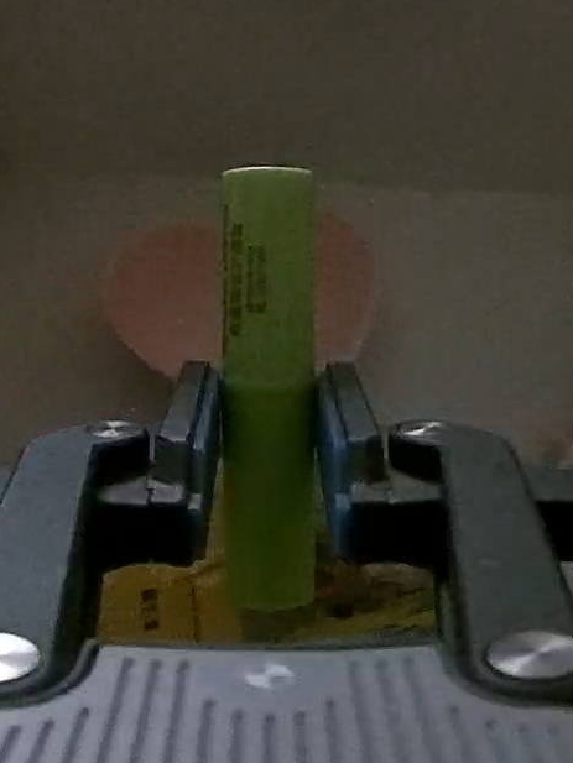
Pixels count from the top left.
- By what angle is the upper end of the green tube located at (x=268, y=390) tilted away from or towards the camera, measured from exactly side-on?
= 1° away.
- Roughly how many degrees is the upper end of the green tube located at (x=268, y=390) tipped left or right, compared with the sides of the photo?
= 1° right.
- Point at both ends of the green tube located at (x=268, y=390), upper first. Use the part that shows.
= (x=270, y=167) and (x=265, y=611)
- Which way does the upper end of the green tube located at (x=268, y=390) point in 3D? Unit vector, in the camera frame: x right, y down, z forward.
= (0.01, -1.00, 0.02)
